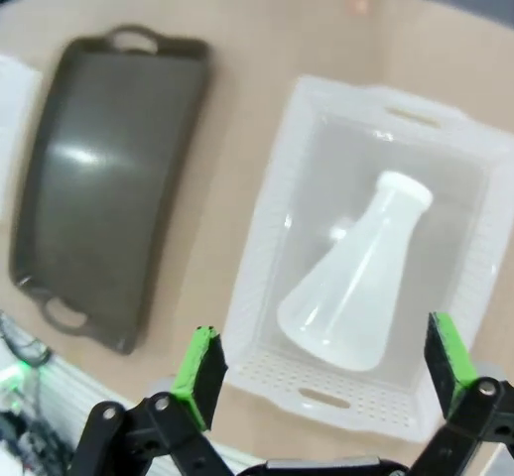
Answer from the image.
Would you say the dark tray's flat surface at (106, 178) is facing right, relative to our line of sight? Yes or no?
no
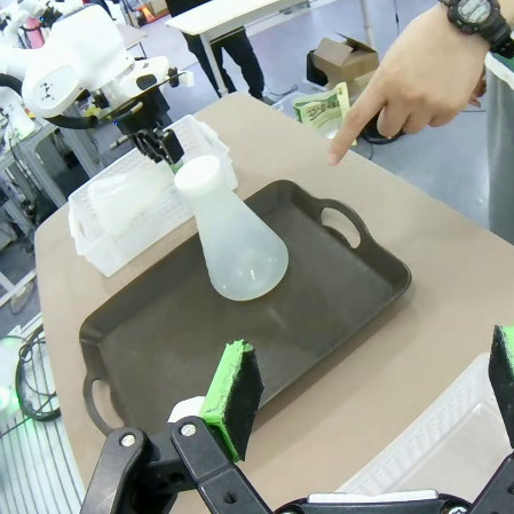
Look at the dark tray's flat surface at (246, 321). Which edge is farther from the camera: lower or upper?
upper
